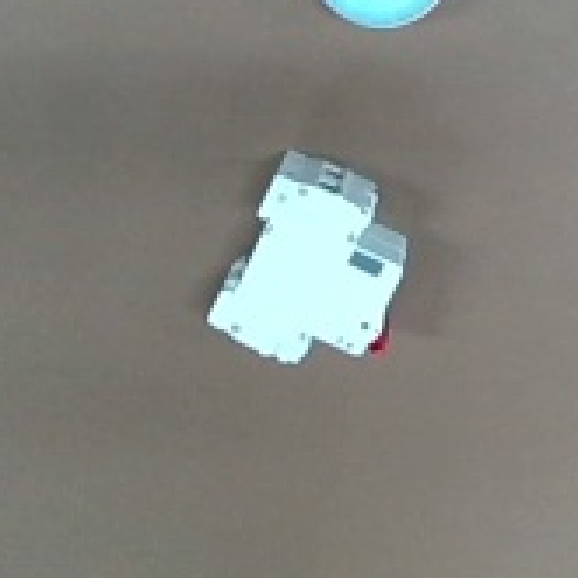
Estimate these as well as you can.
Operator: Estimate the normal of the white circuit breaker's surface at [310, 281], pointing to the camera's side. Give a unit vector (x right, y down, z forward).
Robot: [-0.14, 0.38, -0.91]
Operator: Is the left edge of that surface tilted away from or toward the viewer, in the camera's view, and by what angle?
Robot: Away by 8 deg
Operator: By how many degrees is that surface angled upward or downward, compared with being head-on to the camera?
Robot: Down by 22 deg
